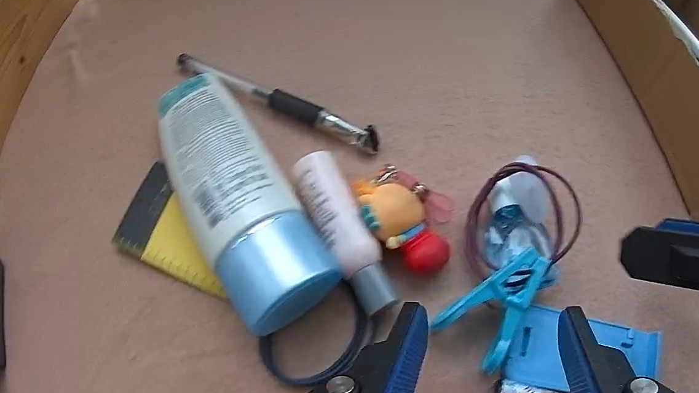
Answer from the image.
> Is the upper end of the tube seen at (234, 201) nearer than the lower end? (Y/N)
N
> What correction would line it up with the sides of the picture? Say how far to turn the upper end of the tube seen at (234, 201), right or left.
Turn it right by 26°
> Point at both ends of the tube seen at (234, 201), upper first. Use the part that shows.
(187, 80) and (299, 316)
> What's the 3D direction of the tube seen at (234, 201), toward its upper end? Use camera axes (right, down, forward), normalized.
(-0.54, -0.71, 0.45)
